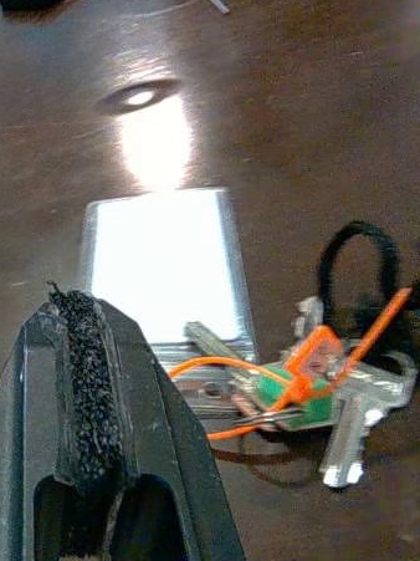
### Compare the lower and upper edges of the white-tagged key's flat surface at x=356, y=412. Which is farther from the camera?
the upper edge

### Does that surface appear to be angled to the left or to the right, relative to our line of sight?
to the right

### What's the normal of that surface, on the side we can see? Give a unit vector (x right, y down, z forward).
(0.08, -0.55, -0.83)

